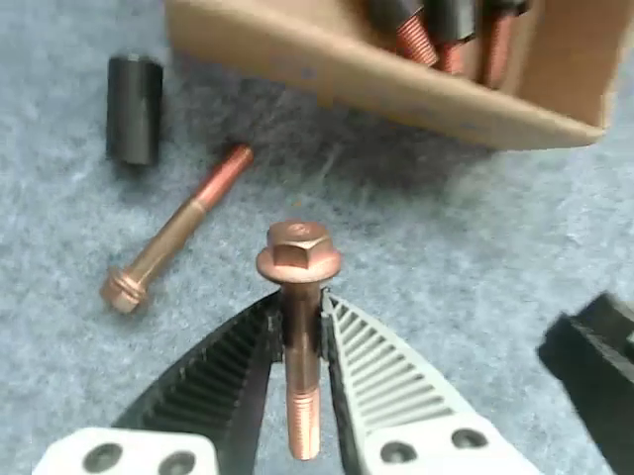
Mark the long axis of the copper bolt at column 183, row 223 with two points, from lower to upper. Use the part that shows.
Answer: column 112, row 306 and column 248, row 147
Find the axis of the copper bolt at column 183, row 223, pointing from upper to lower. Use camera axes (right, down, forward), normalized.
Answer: [-0.61, 0.78, -0.16]
